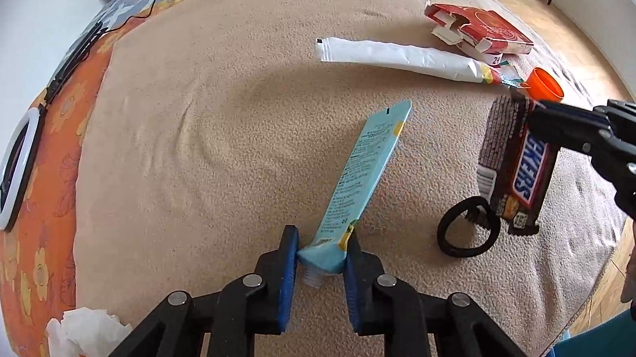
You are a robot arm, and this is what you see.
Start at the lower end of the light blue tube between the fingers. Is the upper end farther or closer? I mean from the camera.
Farther

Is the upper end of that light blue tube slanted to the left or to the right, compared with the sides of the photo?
To the right

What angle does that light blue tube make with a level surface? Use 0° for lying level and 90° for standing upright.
4°

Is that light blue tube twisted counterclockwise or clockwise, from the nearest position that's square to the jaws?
Clockwise

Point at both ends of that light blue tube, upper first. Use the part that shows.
<394, 93> and <308, 284>

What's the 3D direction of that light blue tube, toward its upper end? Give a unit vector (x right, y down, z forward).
[0.43, -0.81, 0.40]

